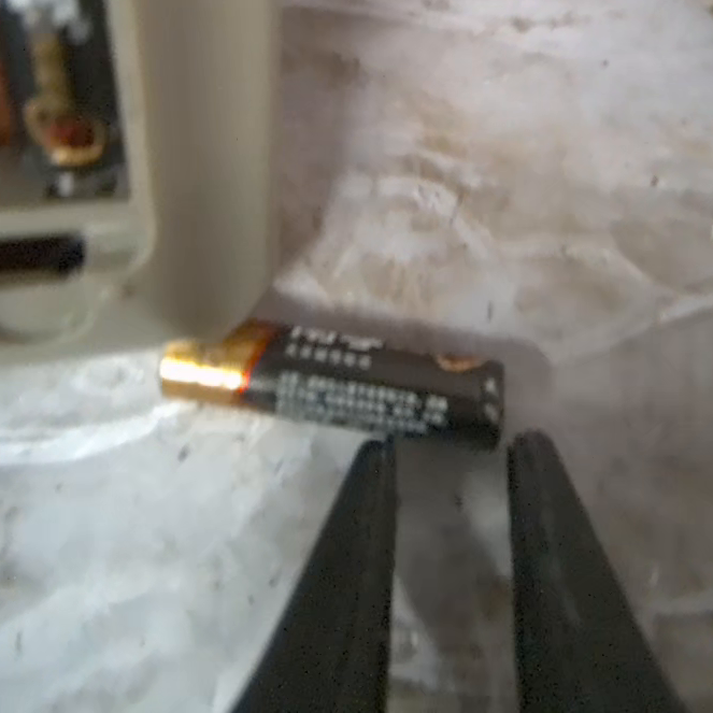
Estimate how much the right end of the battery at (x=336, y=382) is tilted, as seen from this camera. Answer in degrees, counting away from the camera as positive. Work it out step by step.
Ends: right (x=504, y=409); left (x=162, y=354)
Axis, left to right (right, down, forward): x=0.98, y=0.16, z=-0.14
Result: -10

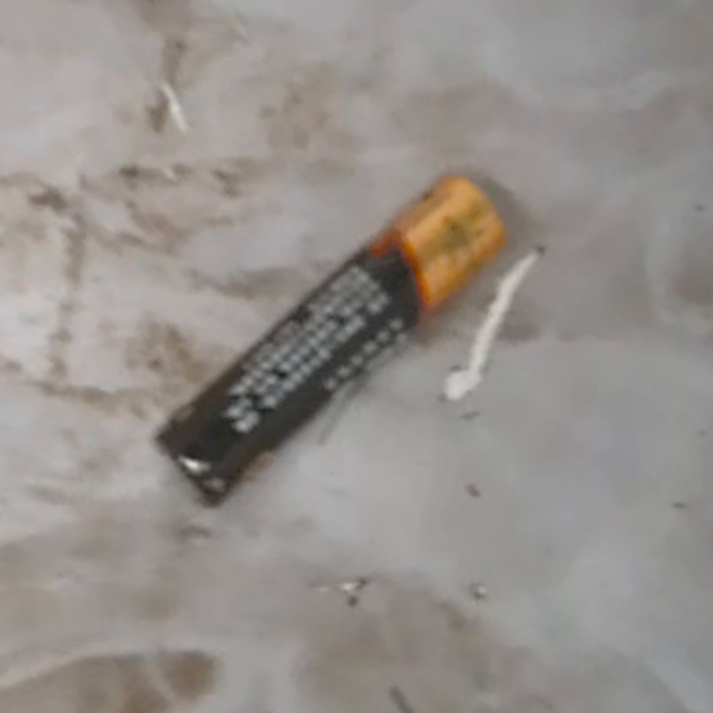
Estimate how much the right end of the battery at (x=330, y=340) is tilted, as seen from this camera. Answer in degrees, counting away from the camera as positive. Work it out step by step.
Ends: right (x=490, y=199); left (x=181, y=472)
Axis, left to right (right, down, forward): x=0.73, y=-0.61, z=0.29
Result: 17

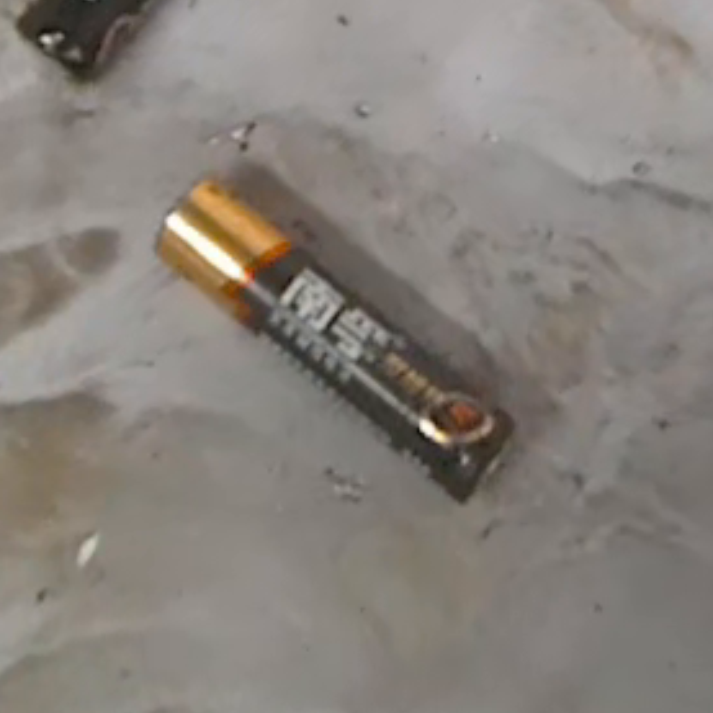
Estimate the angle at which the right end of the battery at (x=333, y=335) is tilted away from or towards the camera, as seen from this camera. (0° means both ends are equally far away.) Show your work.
Ends: right (x=493, y=465); left (x=174, y=205)
Axis, left to right (right, down, forward): x=0.79, y=0.60, z=-0.11
Result: Towards the camera by 7°.

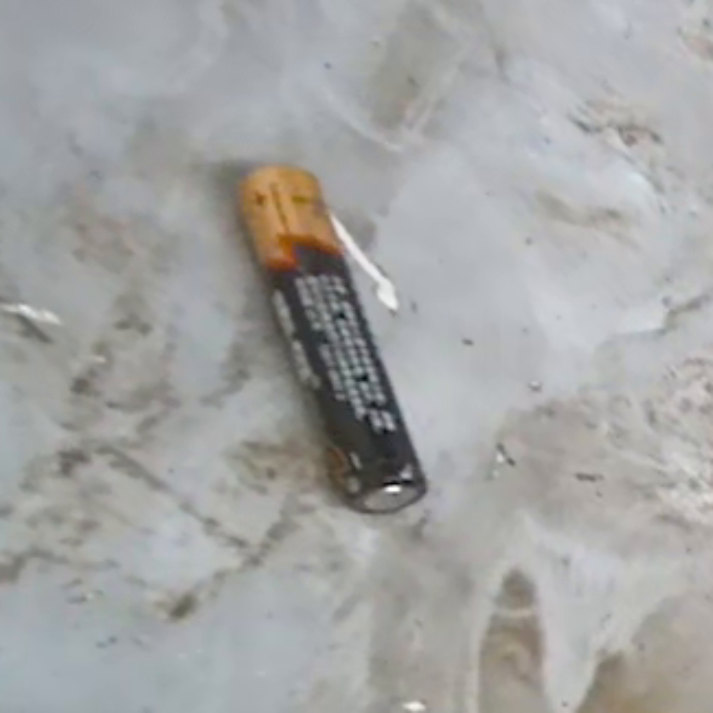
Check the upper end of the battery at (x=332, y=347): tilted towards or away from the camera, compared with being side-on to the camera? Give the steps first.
Ends: upper (x=266, y=167); lower (x=394, y=512)
Axis, lower to upper (right, down, forward): x=-0.26, y=-0.87, z=0.42
Result: Away from the camera.

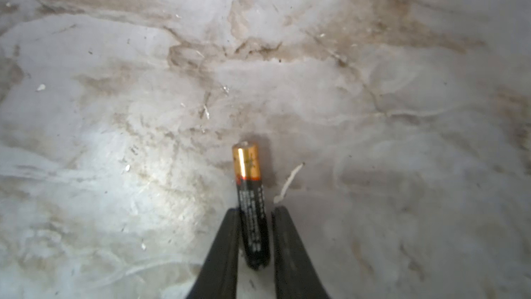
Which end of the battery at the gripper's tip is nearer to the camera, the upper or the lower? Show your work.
Ends: upper (x=243, y=141); lower (x=259, y=269)
Axis, lower to upper (right, down, forward): x=-0.13, y=-0.97, z=-0.22
Result: The upper end.

